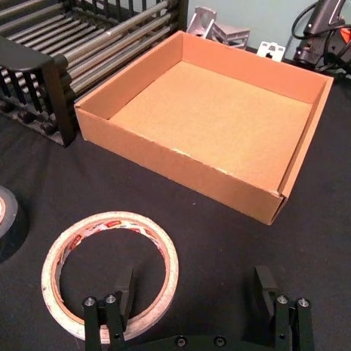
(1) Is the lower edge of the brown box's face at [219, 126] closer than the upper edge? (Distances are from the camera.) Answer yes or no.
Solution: yes
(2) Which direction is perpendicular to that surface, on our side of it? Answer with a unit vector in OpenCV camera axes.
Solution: x=0.04, y=-0.67, z=-0.75
